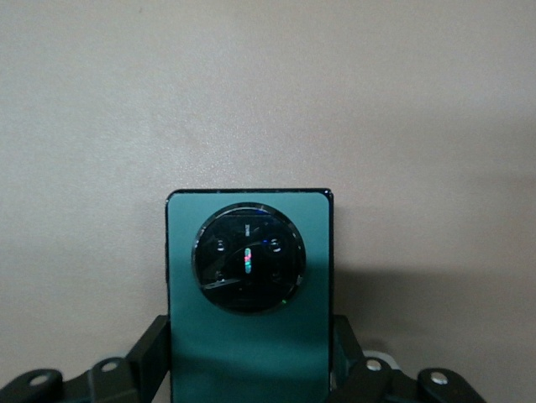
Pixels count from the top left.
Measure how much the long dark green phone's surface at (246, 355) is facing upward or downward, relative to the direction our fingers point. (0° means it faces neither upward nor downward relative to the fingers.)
upward by 5 degrees
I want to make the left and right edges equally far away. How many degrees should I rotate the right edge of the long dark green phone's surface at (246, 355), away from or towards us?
turn it away from us by 4 degrees
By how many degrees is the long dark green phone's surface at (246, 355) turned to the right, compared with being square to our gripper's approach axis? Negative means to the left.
0
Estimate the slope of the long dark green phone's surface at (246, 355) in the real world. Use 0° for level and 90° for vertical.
2 degrees
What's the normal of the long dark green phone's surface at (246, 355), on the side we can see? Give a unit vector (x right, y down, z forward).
x=-0.01, y=-0.01, z=-1.00
